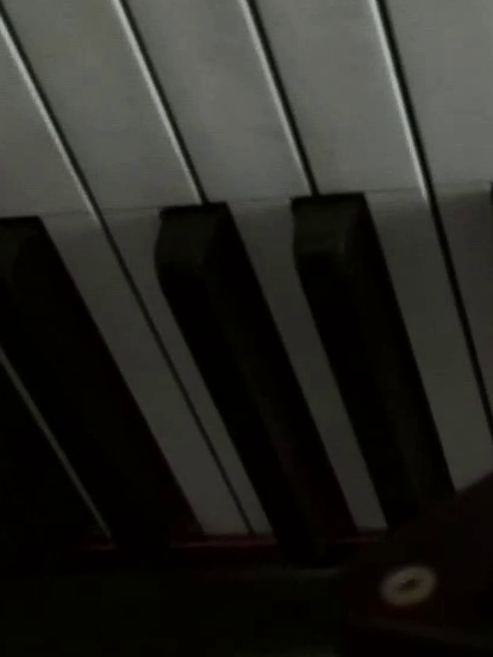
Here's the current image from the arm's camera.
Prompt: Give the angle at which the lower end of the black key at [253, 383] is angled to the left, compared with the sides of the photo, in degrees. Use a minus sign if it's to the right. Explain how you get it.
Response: Ends: lower [325, 559]; upper [179, 205]
Result: -22

